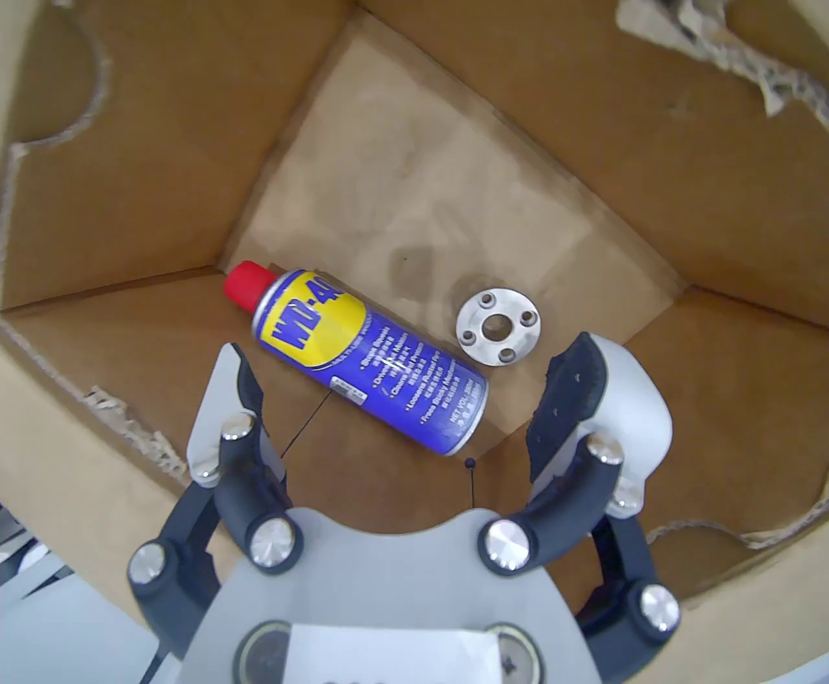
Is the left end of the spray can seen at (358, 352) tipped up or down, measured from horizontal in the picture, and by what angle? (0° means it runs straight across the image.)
up by 32°
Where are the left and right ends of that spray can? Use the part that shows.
(230, 272) and (477, 425)
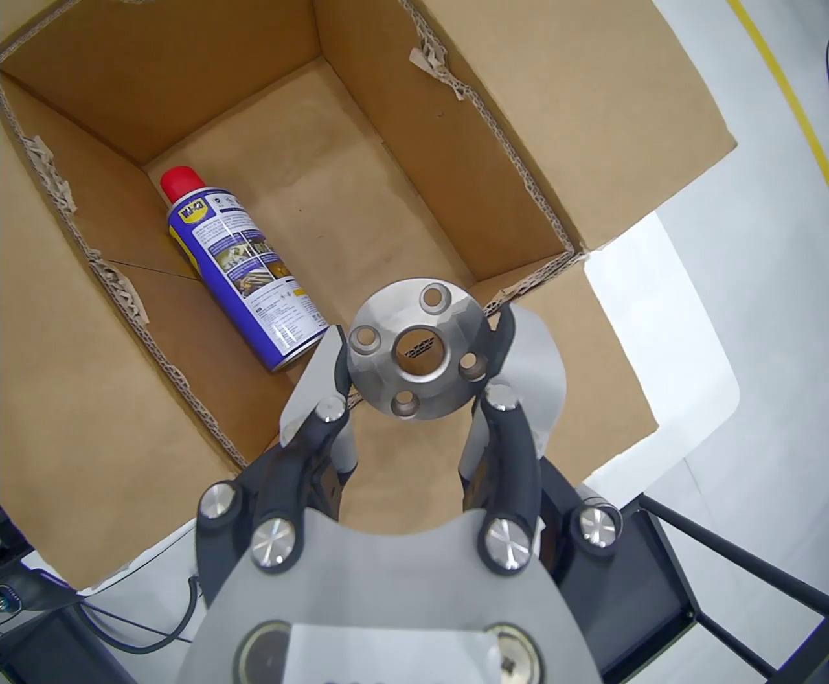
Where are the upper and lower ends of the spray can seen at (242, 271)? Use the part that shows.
(172, 169) and (300, 355)
